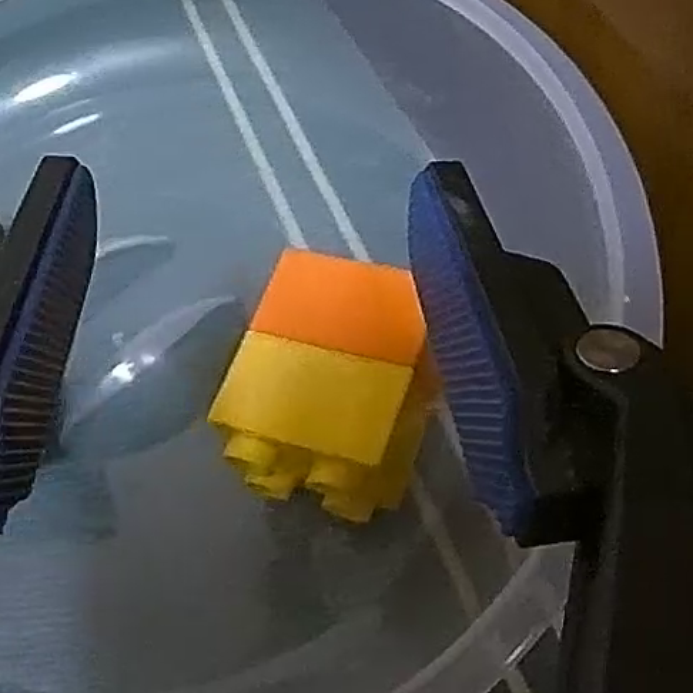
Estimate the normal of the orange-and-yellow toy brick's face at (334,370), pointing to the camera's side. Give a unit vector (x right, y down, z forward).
x=-0.17, y=-0.41, z=-0.90
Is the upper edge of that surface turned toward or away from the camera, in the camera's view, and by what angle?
away from the camera by 23 degrees
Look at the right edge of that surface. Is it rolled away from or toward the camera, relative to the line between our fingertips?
toward the camera
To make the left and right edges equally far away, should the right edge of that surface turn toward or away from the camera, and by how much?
turn it away from the camera by 11 degrees
